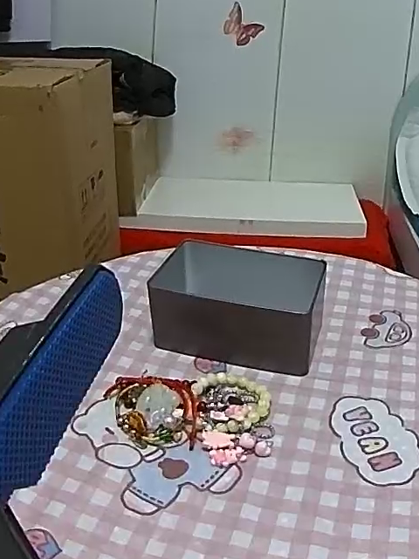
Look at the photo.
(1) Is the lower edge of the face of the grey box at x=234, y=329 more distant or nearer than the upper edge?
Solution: more distant
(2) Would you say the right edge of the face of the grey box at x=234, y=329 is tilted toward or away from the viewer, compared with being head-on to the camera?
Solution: toward the viewer
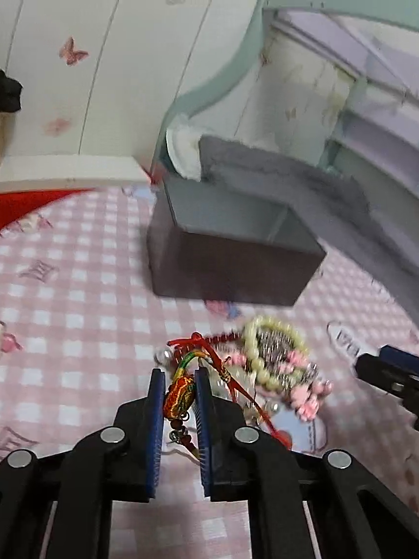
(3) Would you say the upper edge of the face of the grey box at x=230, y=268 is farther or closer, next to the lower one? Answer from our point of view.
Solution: closer
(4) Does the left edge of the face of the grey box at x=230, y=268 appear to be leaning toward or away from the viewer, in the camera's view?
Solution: toward the viewer
